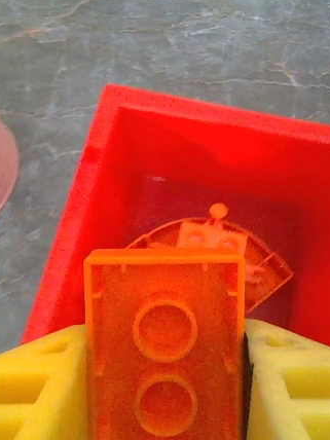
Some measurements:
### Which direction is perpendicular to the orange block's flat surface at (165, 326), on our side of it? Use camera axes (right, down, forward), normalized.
(-0.01, 0.09, -1.00)

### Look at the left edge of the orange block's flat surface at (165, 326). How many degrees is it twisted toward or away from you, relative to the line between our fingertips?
1 deg toward

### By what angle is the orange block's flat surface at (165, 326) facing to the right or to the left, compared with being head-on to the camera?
0 deg

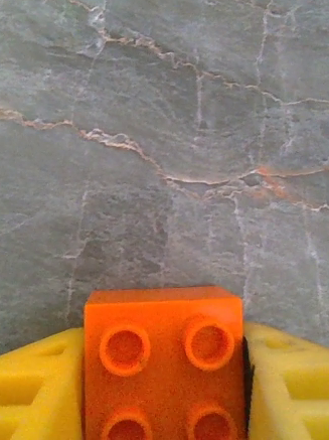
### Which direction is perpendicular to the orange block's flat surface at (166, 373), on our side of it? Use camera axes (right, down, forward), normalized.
(0.09, -0.04, -1.00)

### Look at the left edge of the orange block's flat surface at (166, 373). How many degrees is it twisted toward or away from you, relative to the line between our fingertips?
7 deg toward

